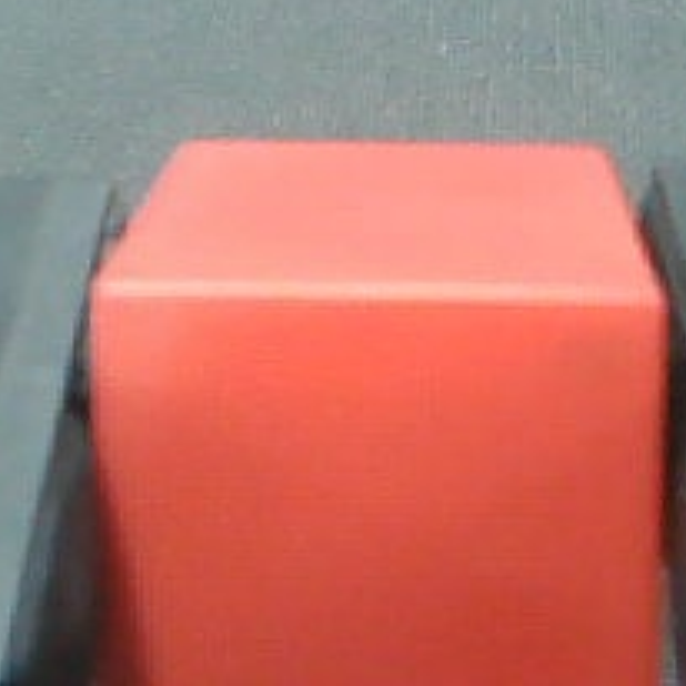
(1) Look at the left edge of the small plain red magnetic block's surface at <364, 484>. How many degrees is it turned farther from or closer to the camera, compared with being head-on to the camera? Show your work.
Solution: Normal (right, down, forward): (0.00, 0.42, -0.91)
Result: closer to the camera by 1°
